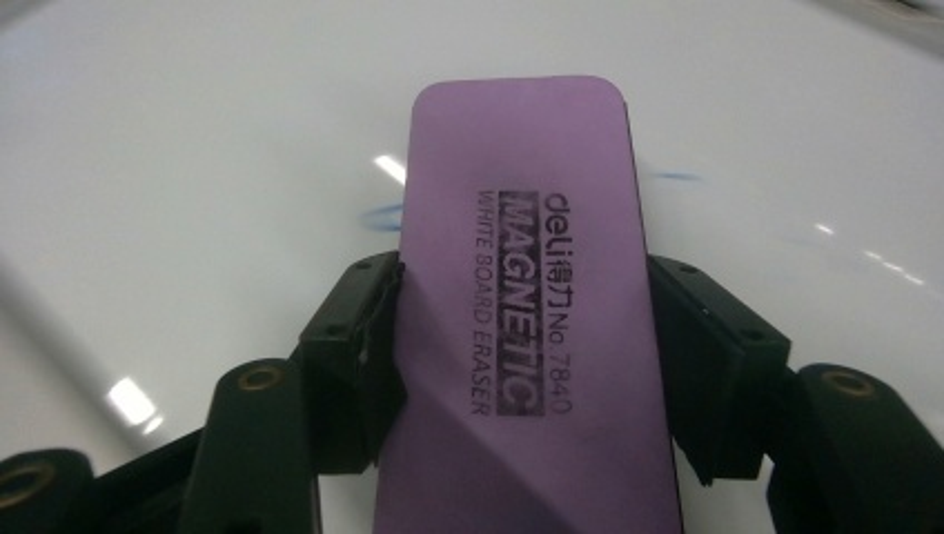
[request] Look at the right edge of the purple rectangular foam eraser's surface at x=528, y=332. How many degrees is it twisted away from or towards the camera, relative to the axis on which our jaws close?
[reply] Towards by 5 degrees.
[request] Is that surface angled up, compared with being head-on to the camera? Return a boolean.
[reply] True
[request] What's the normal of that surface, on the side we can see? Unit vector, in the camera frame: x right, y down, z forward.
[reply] x=-0.08, y=-0.33, z=-0.94
